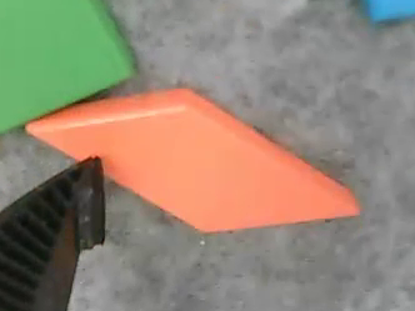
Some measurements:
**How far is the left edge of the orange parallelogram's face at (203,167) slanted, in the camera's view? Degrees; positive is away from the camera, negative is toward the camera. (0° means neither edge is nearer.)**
-4

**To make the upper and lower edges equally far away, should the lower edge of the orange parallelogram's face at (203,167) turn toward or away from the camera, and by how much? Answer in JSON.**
{"turn": "toward", "degrees": 37}

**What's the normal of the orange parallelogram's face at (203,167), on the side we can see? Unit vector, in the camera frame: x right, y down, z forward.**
x=0.06, y=0.58, z=-0.81

